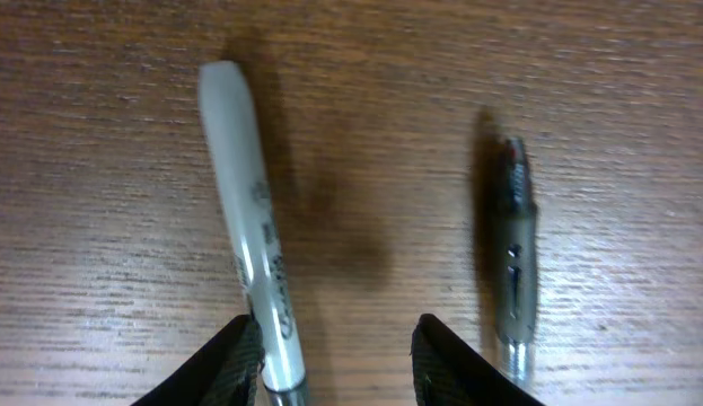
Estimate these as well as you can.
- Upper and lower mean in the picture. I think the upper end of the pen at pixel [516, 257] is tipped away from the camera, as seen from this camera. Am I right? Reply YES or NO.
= NO
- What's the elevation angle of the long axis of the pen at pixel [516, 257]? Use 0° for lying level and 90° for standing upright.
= 2°
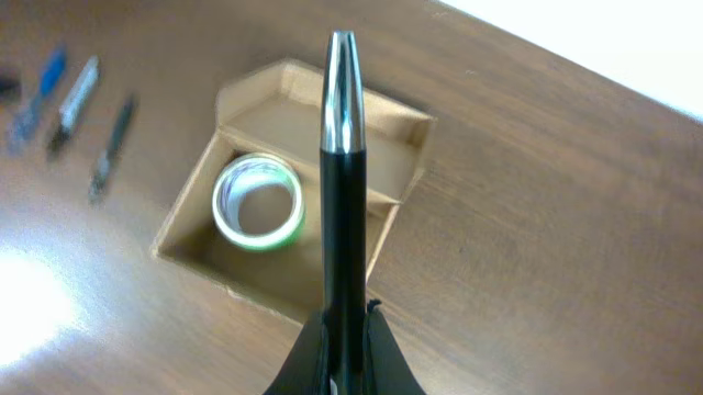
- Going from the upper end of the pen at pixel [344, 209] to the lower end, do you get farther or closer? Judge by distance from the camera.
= Farther
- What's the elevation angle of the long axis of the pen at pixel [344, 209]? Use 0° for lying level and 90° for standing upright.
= 28°
